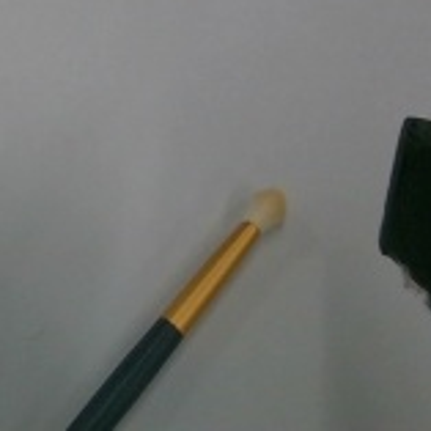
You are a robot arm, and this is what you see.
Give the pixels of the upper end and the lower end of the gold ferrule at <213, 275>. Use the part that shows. <252, 224> and <174, 326>
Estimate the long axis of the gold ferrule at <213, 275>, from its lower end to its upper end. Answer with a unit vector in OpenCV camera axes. x=0.56, y=-0.70, z=0.45
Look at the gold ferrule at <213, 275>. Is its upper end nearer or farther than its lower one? Farther
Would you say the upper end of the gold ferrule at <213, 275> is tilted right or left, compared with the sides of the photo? Right
